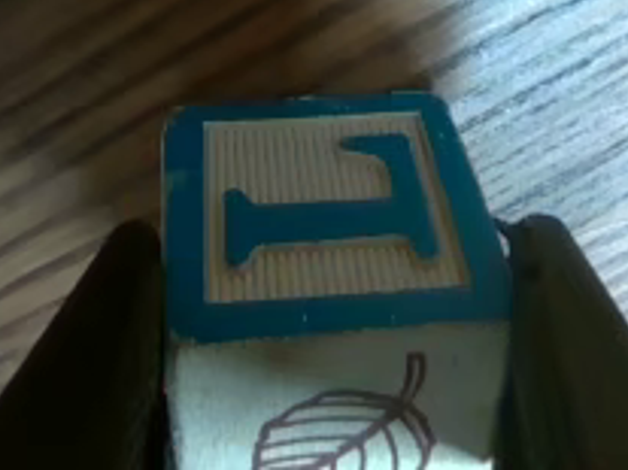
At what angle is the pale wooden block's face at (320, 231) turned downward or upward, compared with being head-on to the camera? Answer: 42 degrees upward
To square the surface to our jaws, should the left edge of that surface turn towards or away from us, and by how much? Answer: turn it 1 degree towards us
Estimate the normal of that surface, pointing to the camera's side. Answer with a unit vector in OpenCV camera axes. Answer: [-0.01, -0.67, -0.74]
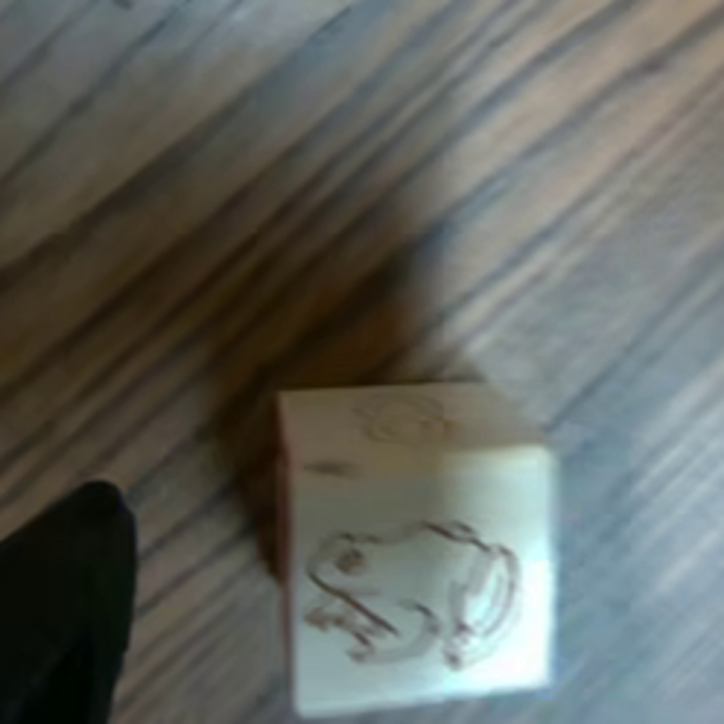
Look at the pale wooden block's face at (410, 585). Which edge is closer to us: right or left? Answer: the left edge
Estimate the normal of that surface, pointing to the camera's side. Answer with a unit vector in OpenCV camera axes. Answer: [0.14, 0.25, -0.96]
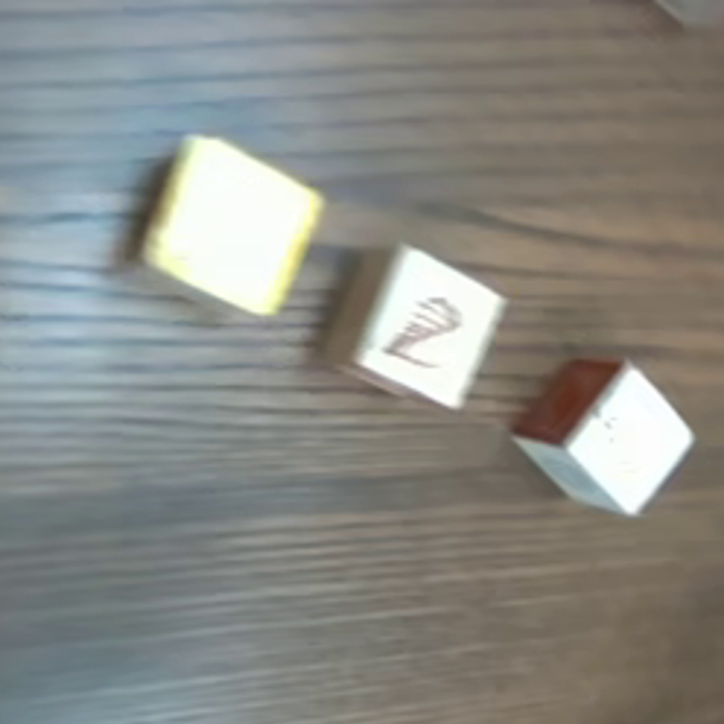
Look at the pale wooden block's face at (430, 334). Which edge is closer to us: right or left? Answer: the left edge
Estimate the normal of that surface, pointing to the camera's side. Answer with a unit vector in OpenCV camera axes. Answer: [0.45, 0.04, -0.89]
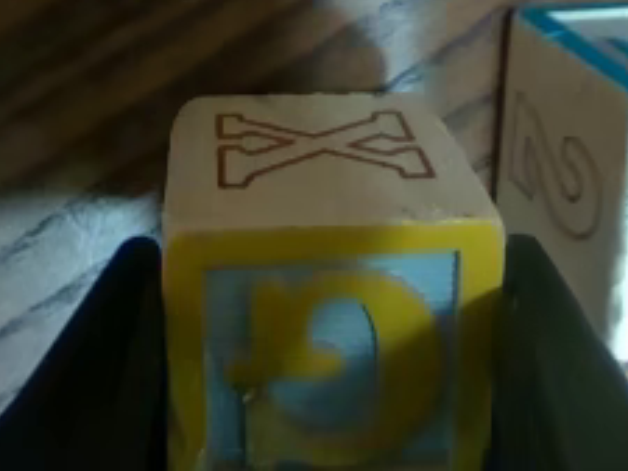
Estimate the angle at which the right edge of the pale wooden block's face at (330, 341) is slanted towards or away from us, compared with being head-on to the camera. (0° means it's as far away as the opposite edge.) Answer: 6 degrees away from us
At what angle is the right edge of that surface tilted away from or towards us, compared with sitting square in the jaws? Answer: 5 degrees away from us
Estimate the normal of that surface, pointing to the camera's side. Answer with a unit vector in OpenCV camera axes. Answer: [0.08, 0.37, -0.92]
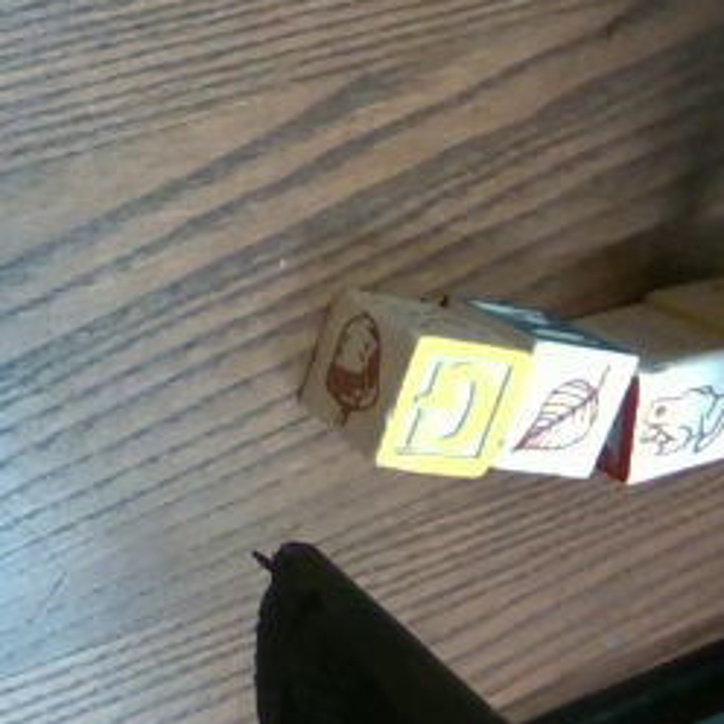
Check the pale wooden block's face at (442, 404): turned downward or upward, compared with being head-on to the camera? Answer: downward
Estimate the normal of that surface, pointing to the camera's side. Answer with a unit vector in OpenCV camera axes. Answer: [0.53, 0.39, -0.75]
